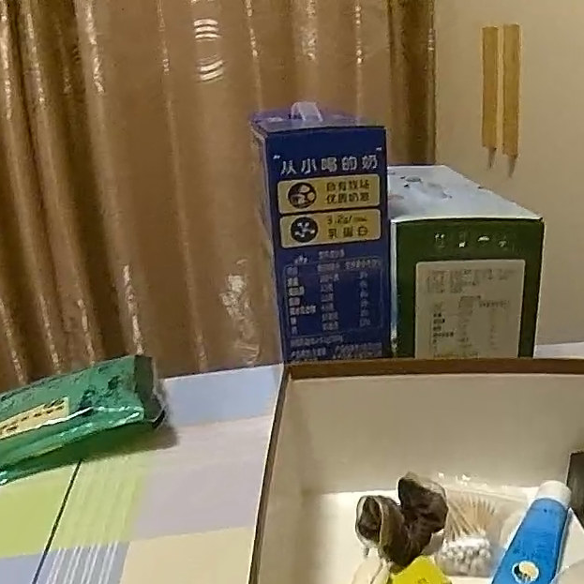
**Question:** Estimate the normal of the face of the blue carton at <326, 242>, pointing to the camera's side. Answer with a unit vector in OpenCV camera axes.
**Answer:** x=0.12, y=0.31, z=-0.94

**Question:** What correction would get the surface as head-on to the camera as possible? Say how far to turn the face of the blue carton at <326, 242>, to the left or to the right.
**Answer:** Turn it 9 degrees left.

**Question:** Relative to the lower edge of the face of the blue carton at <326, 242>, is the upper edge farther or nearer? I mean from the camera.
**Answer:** Nearer.

